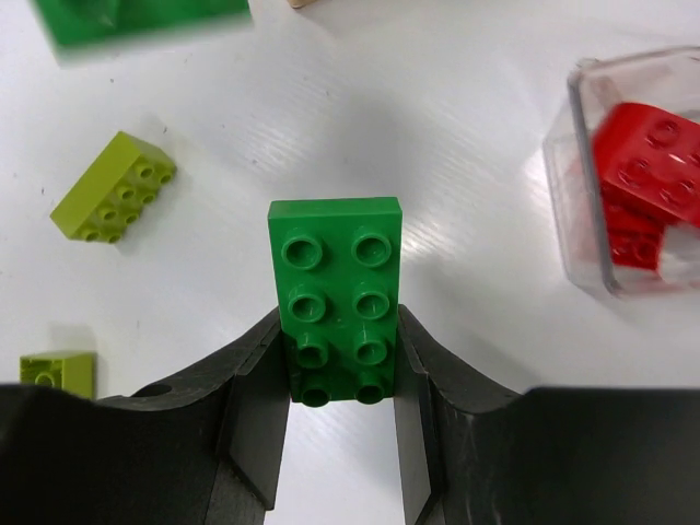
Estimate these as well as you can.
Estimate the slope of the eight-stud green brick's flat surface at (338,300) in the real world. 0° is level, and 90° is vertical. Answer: 33 degrees
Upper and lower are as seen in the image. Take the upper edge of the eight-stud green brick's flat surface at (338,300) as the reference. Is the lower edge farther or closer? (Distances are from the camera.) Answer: Farther
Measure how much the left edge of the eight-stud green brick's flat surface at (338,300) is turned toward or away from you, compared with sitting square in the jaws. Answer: Toward me by 2 degrees
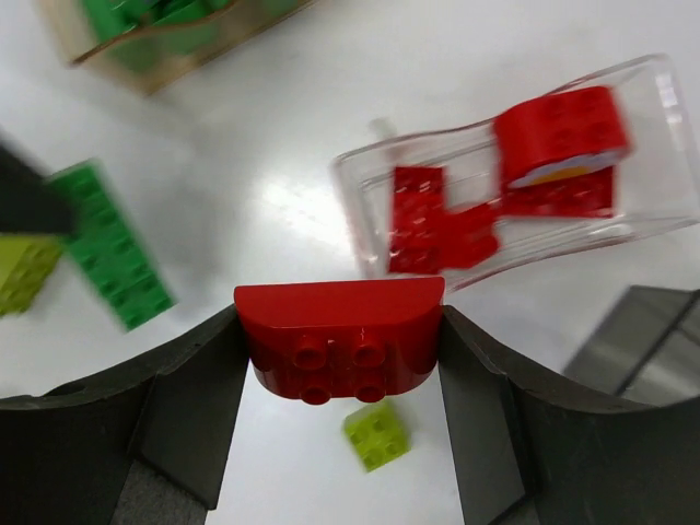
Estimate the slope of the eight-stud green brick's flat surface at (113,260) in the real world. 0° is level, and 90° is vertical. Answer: 48 degrees
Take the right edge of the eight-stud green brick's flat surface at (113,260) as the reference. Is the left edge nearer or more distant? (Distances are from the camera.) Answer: Nearer
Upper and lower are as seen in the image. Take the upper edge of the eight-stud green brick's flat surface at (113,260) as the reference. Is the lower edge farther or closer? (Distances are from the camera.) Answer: Farther
